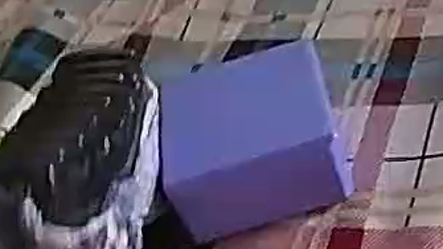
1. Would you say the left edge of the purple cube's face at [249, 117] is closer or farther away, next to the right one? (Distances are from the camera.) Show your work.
Normal (right, down, forward): x=-0.30, y=-0.70, z=-0.65
Result: farther away
